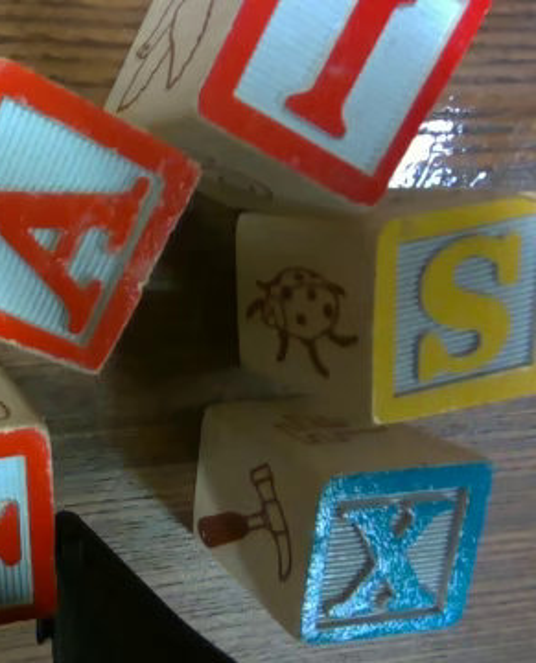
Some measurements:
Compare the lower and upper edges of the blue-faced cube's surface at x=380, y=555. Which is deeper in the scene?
lower
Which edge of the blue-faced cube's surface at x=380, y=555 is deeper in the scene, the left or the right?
right
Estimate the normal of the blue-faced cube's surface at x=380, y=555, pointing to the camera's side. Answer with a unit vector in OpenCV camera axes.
(0.57, 0.24, -0.78)
